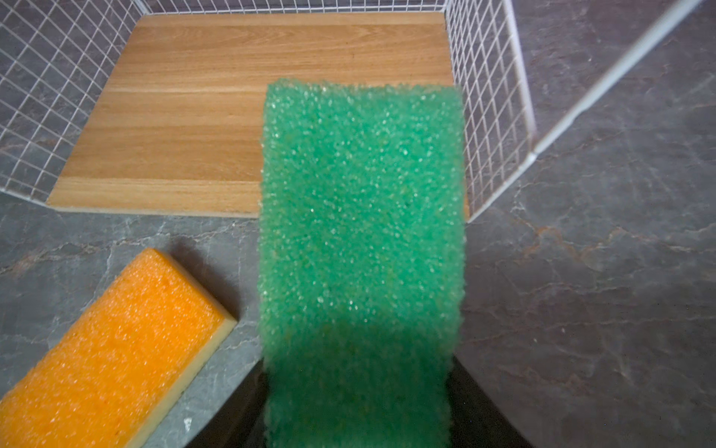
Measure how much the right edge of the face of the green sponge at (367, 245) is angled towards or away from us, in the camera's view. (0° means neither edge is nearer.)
0°
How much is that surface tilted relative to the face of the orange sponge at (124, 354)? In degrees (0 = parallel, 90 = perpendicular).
16°
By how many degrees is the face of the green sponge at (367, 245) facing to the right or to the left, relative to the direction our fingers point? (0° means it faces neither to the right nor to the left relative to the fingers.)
to the left by 5°
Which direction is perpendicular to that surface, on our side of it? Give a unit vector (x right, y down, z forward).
(-0.04, -0.05, -1.00)
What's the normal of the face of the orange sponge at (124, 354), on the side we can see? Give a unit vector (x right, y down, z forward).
(-0.02, -0.32, -0.95)
